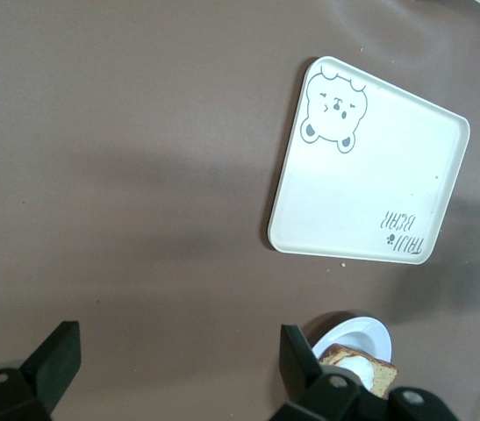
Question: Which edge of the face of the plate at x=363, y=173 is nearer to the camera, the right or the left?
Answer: Left.

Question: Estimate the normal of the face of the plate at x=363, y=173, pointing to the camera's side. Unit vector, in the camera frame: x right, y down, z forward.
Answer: x=0.50, y=0.21, z=-0.84

